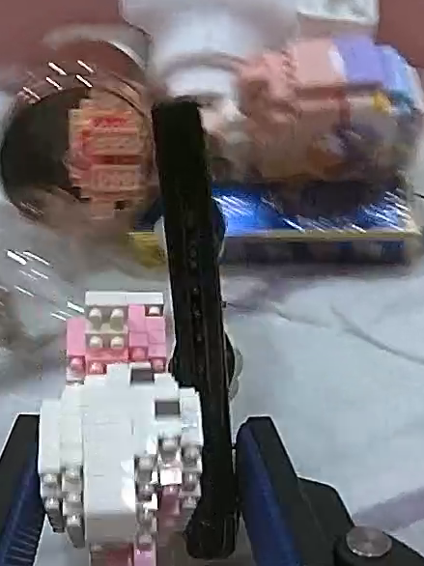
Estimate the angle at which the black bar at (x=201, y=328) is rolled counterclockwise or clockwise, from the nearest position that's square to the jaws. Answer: 7 degrees counterclockwise.
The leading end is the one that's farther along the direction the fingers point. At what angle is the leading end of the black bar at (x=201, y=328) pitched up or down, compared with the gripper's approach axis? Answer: 69 degrees up.
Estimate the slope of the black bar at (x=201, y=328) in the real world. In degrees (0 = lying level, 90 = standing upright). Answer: 27 degrees.
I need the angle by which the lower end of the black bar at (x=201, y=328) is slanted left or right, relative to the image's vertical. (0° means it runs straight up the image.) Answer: 7 degrees right.
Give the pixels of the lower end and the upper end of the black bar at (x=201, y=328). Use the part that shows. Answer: (x=225, y=559) and (x=172, y=98)
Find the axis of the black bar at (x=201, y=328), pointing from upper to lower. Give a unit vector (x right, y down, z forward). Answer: (0.12, 0.99, -0.09)
